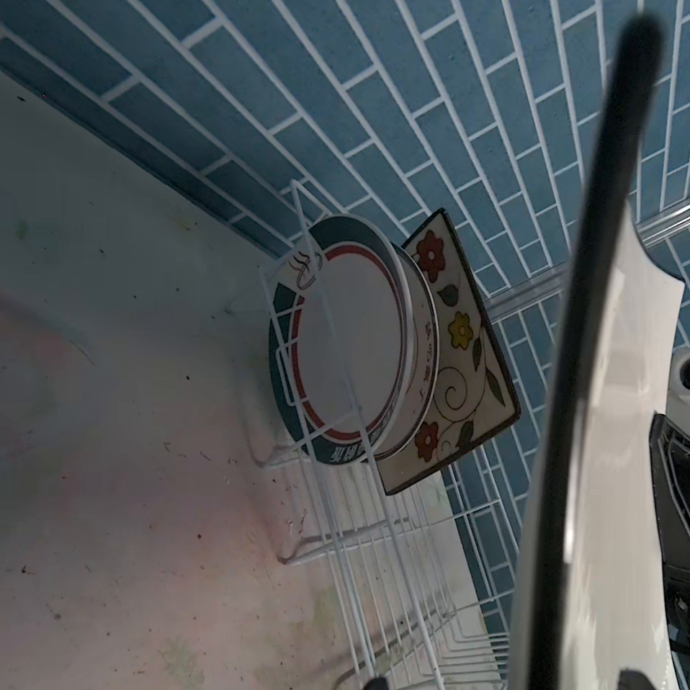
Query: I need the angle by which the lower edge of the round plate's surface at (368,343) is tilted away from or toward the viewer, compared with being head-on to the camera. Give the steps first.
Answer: Normal (right, down, forward): x=-0.78, y=-0.11, z=-0.62
Result: toward by 10°
